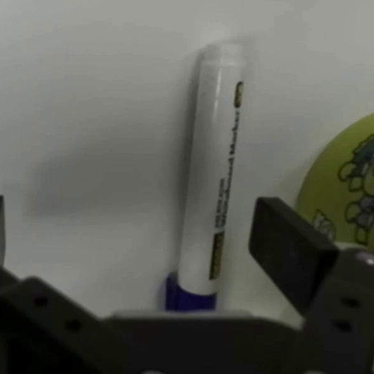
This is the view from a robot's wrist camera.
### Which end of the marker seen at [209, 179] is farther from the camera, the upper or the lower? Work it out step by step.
Ends: upper [224, 42]; lower [194, 315]
Axis, lower to upper (right, down, forward): (0.09, -0.95, -0.29)
Result: lower

